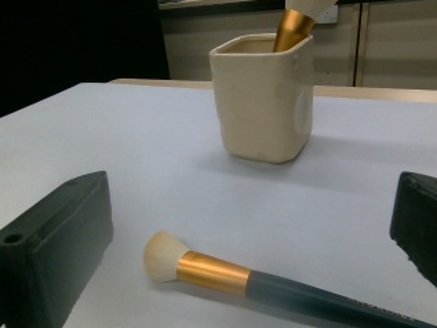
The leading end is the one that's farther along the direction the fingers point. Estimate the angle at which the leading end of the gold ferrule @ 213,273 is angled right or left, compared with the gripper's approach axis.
67 degrees left
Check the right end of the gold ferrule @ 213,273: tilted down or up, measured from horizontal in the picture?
down
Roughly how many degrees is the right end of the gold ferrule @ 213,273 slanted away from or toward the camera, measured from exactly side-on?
19 degrees toward the camera
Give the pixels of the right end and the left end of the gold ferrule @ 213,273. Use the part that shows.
247,283 and 178,262
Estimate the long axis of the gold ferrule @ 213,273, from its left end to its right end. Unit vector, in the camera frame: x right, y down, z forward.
(0.91, 0.14, -0.38)
